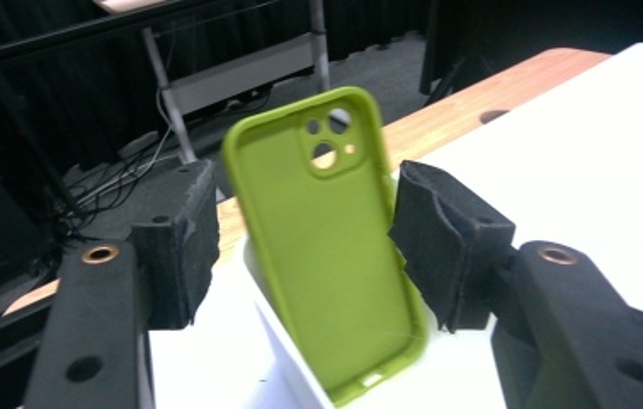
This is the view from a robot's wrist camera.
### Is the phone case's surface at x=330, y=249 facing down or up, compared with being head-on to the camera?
down

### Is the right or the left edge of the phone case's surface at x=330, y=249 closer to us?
left

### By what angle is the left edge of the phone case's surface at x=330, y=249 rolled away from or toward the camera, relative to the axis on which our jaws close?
20° toward

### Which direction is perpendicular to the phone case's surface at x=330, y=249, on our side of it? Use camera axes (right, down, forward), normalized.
(0.43, 0.14, -0.89)

